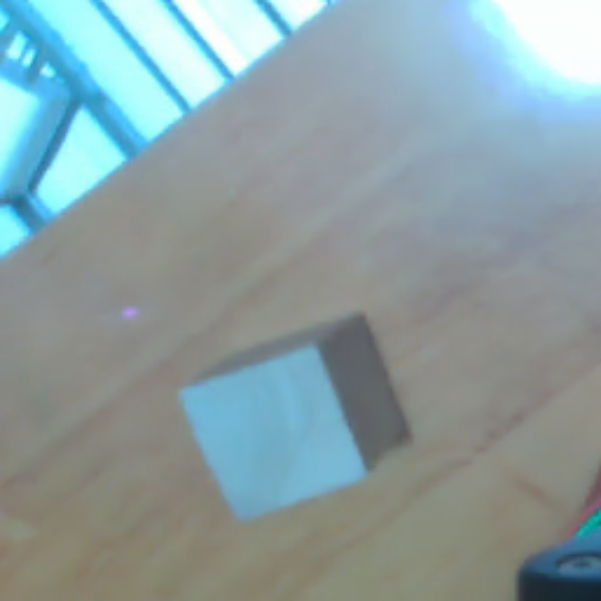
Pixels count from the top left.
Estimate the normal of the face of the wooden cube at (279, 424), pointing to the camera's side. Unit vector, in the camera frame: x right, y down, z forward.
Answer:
x=-0.29, y=0.20, z=-0.93
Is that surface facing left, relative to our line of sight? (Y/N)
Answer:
Y
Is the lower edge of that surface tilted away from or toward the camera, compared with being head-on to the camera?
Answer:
Away.
